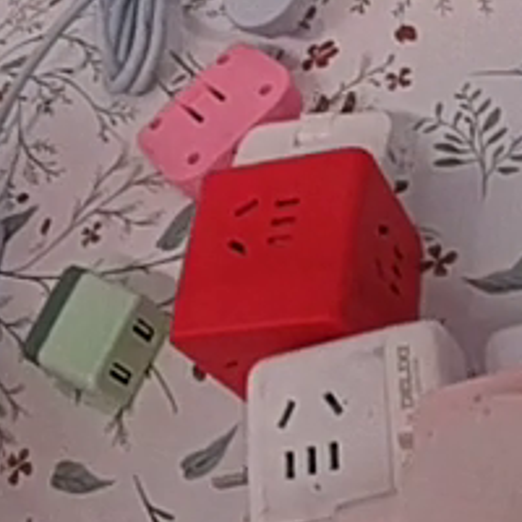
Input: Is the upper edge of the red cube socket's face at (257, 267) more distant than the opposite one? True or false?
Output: true
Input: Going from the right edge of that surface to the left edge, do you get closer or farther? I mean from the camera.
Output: farther
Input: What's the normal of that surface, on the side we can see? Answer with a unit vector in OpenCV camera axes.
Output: (-0.45, -0.50, -0.74)
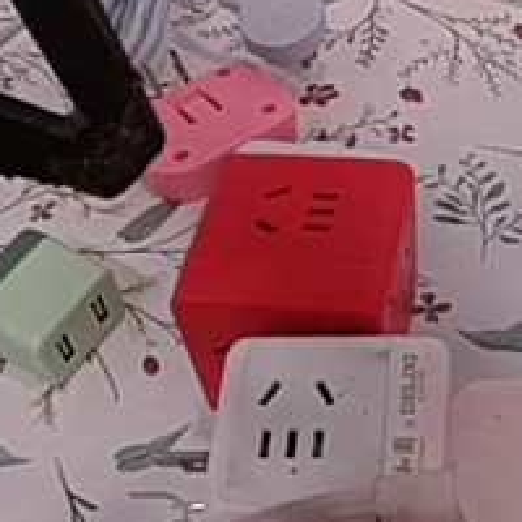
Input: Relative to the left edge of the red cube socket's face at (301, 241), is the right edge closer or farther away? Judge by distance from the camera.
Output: closer
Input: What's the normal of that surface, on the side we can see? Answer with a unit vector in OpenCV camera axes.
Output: (-0.15, -0.66, -0.73)
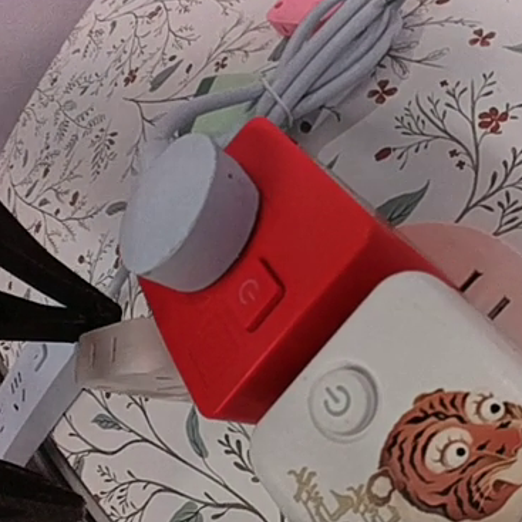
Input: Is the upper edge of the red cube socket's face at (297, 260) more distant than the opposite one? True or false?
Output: true
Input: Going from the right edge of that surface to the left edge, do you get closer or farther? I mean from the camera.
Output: farther
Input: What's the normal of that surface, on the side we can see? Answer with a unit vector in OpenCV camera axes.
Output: (-0.62, -0.31, -0.72)
